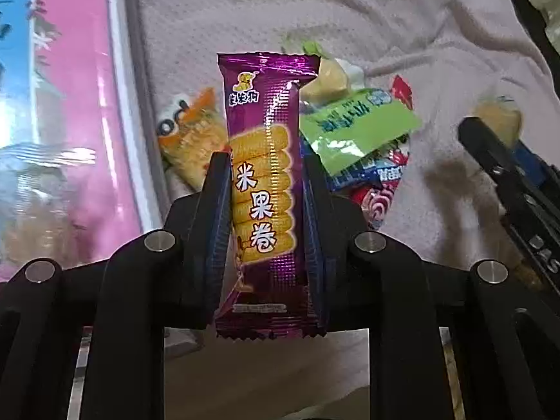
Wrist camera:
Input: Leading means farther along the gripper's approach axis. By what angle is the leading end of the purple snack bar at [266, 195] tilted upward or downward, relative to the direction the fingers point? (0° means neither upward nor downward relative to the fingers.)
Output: 50 degrees upward.
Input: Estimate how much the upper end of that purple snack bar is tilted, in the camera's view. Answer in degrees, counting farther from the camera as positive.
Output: 6
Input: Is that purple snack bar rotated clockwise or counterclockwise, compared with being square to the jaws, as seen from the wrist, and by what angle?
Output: 3 degrees counterclockwise.
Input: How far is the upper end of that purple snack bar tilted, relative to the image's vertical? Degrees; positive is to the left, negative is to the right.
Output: 2
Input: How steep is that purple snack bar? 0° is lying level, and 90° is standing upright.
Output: 3 degrees.
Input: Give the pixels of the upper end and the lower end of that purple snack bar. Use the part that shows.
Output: [261, 52] and [272, 337]
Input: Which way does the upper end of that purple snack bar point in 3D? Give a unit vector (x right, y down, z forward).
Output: x=-0.05, y=-1.00, z=0.05
